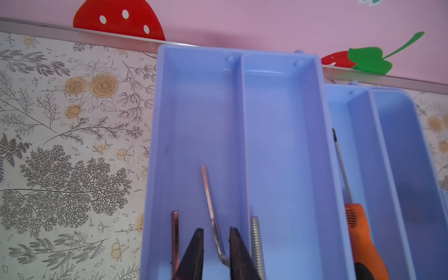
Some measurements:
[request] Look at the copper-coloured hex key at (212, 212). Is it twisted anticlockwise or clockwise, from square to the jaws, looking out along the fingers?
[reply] Anticlockwise.
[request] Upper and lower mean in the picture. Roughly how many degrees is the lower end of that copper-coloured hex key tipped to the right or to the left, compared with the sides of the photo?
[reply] Right by 12°.
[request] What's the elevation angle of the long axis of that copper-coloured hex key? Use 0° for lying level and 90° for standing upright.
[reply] 1°.
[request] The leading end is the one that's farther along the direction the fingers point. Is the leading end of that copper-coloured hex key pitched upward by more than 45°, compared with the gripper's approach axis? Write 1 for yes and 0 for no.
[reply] 1
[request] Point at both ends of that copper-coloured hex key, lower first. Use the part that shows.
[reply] (224, 269) and (202, 166)
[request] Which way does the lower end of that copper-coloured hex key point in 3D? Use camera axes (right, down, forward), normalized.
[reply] x=0.25, y=0.95, z=-0.20
